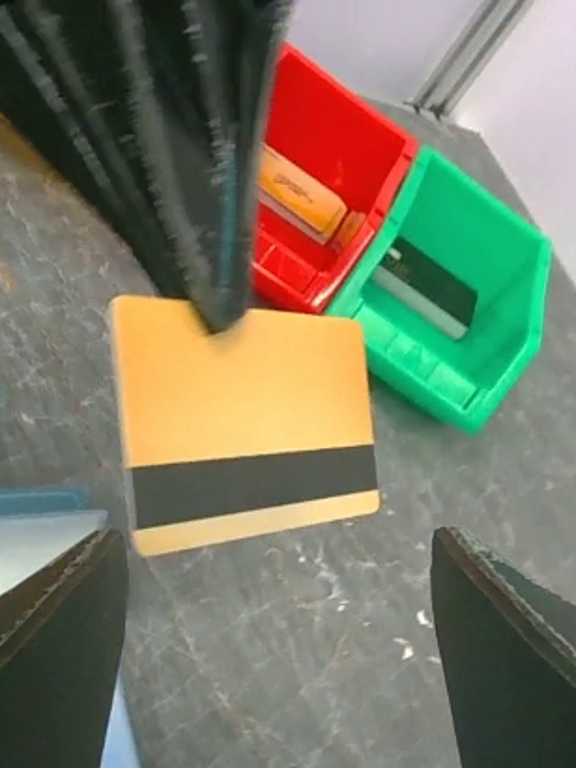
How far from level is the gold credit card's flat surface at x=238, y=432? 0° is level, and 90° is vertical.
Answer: 31 degrees
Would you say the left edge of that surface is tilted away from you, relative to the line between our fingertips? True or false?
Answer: false
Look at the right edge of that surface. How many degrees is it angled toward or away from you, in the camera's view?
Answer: away by 43 degrees
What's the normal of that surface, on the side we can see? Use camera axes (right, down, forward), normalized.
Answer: [0.72, -0.12, -0.68]
